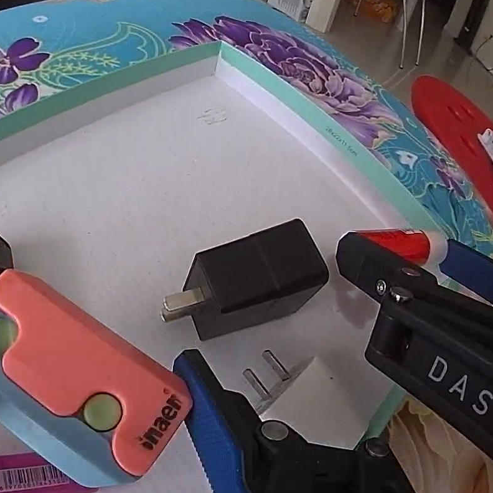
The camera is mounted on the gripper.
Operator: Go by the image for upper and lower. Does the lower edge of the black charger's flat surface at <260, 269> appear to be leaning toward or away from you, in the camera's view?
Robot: Toward me.
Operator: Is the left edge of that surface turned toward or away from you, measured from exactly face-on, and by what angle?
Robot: 19 degrees toward me.
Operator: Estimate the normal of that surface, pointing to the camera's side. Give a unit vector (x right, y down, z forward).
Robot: [0.27, -0.44, -0.86]
